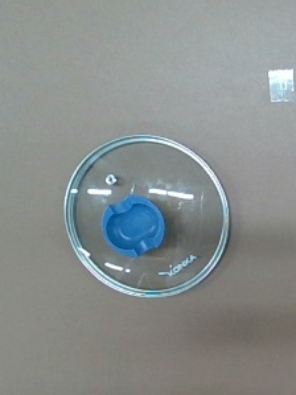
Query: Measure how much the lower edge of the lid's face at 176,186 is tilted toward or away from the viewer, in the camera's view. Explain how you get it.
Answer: Normal (right, down, forward): x=-0.28, y=0.10, z=-0.95
Result: 5 degrees away from the viewer
